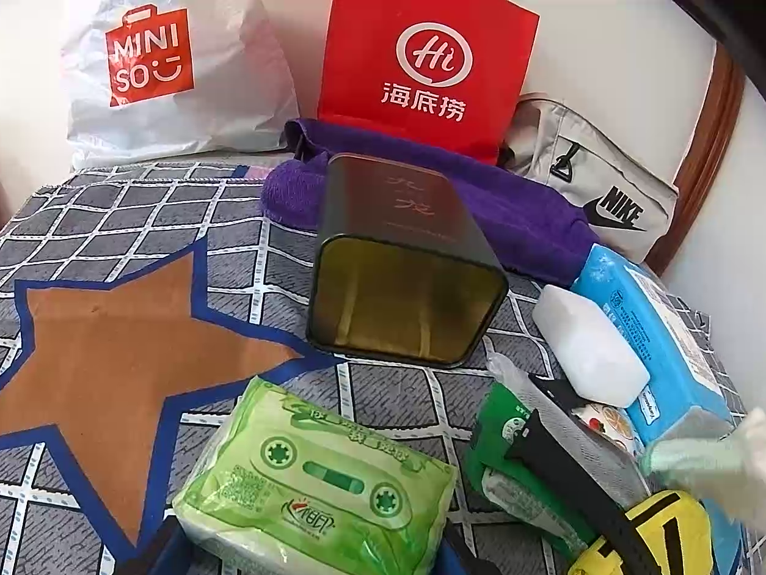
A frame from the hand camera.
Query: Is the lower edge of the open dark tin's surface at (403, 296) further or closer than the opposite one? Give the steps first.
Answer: Normal (right, down, forward): [0.06, 0.60, -0.80]
Result: Further
